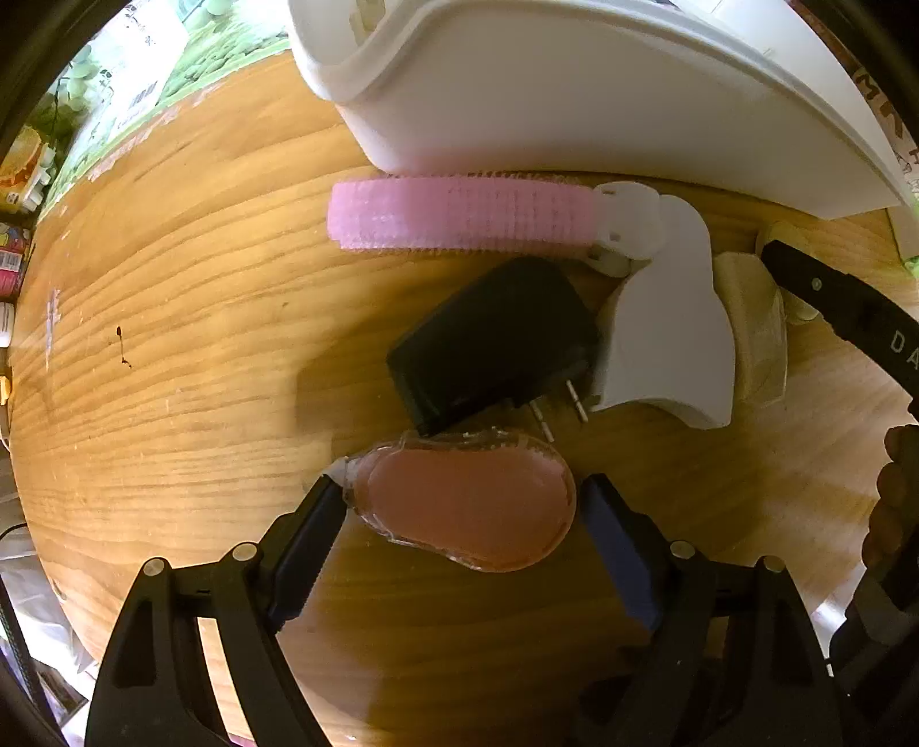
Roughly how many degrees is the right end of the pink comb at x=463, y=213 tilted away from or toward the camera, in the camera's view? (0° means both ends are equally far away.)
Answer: Toward by 1°.
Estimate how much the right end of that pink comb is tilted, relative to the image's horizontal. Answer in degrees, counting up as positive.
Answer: -1
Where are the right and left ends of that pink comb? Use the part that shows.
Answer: x=599, y=224 and x=326, y=220
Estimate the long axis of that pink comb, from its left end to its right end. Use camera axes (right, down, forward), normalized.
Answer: (1.00, 0.02, -0.02)
